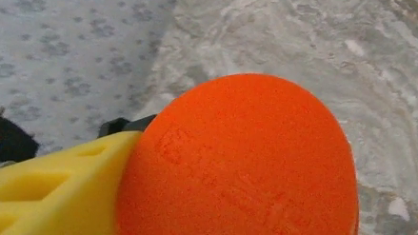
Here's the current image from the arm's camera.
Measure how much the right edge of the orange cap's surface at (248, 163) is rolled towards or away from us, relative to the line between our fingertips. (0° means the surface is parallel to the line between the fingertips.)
2° away from us.

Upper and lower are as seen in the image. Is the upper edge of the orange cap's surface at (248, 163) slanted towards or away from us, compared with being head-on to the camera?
Away from us.

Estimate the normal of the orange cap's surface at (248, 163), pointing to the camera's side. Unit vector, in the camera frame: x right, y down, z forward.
x=-0.16, y=-0.33, z=-0.93

